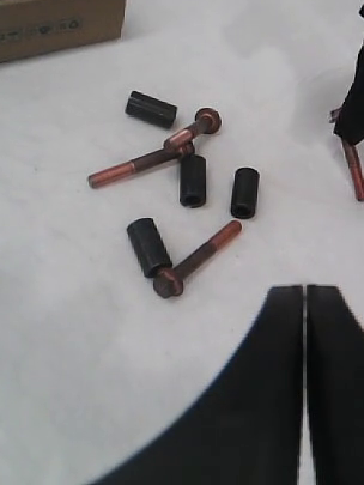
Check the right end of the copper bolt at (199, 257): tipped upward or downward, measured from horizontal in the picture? Upward.
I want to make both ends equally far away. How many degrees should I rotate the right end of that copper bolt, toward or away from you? Turn it toward me by 37 deg.
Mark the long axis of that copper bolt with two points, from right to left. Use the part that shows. (240, 223) and (156, 292)
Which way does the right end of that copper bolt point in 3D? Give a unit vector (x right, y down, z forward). (0.64, -0.50, 0.58)
